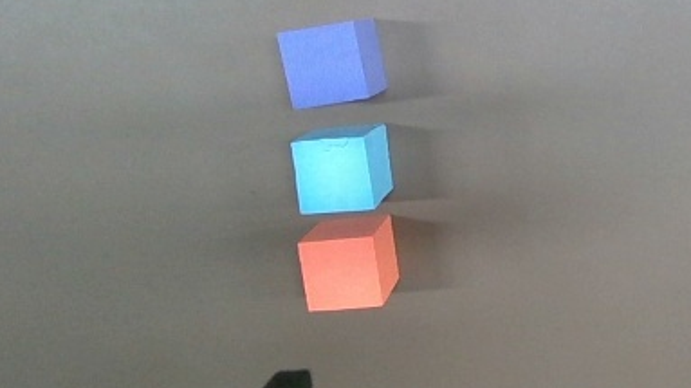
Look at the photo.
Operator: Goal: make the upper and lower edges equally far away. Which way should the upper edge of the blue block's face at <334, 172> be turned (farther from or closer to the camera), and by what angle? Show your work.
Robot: Normal (right, down, forward): x=-0.30, y=0.26, z=-0.92
Result: Turn it 14° farther from the camera.
